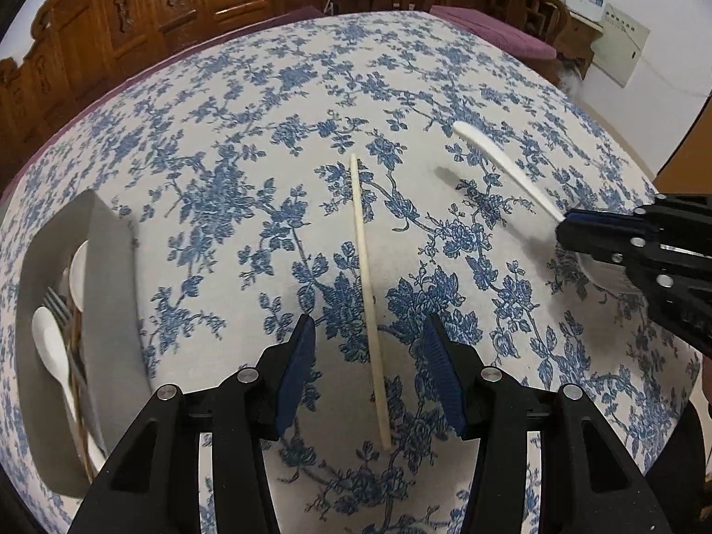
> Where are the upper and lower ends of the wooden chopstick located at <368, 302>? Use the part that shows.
<351, 154> and <387, 450>
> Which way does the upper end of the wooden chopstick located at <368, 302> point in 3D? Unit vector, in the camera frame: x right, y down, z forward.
[-0.09, -0.90, 0.42]
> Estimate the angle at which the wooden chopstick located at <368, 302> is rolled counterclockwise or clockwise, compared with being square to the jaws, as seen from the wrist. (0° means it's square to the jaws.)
9 degrees counterclockwise
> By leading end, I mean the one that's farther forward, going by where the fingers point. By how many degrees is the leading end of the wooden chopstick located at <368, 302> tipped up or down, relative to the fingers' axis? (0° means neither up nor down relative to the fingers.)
47 degrees up
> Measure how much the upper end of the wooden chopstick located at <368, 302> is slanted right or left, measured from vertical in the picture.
7 degrees left
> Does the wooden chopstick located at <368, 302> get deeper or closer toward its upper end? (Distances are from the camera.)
deeper
